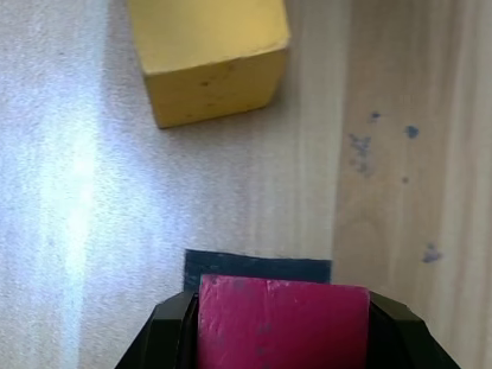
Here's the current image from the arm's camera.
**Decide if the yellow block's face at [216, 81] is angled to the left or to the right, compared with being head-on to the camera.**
right

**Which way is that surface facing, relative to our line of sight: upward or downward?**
down

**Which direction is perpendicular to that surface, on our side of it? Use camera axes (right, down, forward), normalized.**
(0.24, 0.94, -0.23)

